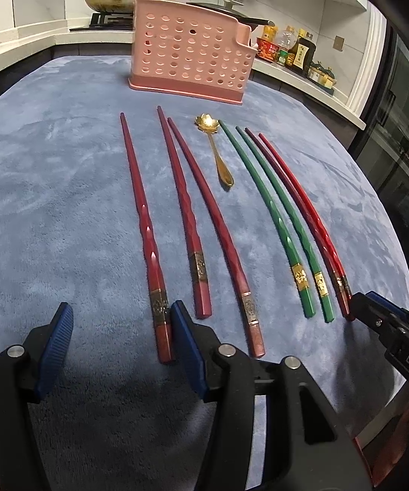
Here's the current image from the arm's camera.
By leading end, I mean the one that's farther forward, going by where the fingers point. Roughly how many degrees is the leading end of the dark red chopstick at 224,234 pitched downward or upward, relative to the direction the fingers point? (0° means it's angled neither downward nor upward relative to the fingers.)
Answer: up by 43°
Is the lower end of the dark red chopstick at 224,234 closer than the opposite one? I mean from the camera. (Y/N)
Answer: Y
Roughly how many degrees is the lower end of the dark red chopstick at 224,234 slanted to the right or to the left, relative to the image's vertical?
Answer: right by 21°
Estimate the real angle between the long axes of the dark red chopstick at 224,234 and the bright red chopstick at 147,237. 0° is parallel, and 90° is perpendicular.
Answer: 1°
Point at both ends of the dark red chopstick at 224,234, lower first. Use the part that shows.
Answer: 259,357 and 167,118
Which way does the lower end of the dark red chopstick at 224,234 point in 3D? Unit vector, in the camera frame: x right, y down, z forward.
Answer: x=0.28, y=0.85, z=-0.45
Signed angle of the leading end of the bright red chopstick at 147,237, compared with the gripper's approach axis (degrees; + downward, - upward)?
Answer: -44
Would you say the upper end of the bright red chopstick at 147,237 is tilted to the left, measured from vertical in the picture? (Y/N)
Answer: Y
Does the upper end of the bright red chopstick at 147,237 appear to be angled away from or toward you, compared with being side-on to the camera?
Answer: away
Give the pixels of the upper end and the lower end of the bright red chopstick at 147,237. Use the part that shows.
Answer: 121,112 and 167,362
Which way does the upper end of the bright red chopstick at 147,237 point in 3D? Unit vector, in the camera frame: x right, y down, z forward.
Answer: x=-0.27, y=-0.85, z=0.45
